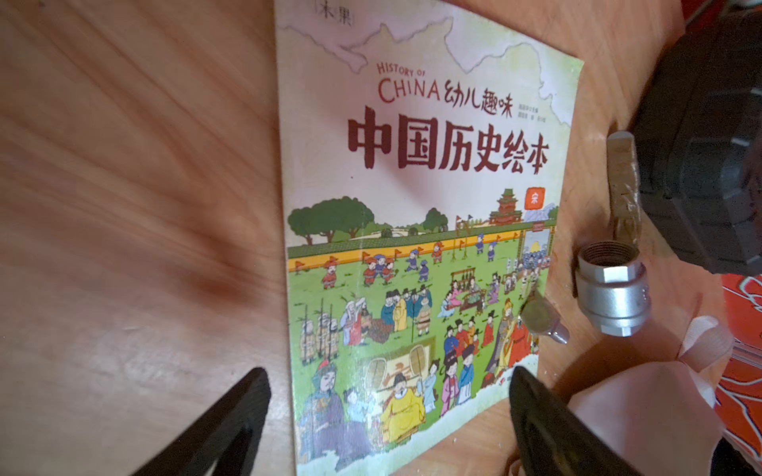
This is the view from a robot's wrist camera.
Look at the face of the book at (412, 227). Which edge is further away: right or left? Right.
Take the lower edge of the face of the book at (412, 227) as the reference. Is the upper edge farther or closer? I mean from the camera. Closer.
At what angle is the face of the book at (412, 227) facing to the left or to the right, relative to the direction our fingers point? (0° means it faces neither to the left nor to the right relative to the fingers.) Right by 28°.
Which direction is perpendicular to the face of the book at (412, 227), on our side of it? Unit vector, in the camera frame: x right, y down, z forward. (0.45, 0.21, -0.87)
